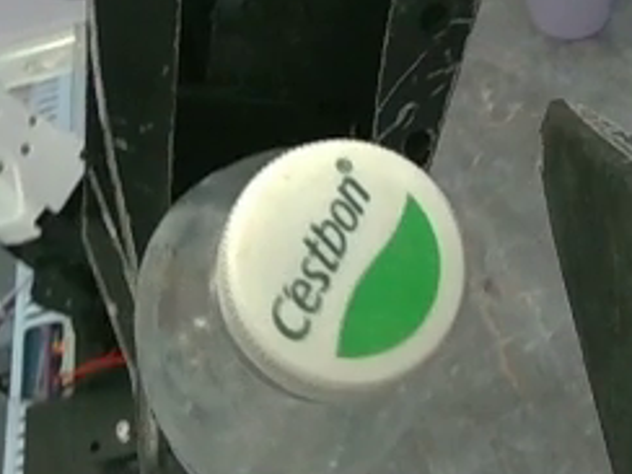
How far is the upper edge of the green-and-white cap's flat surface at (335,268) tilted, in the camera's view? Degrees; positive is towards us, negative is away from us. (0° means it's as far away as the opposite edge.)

-7

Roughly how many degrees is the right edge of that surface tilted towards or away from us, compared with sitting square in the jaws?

away from us by 4°

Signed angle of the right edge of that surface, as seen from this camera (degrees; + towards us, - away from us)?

-8

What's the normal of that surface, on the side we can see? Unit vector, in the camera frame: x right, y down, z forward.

[0.12, -0.15, -0.98]

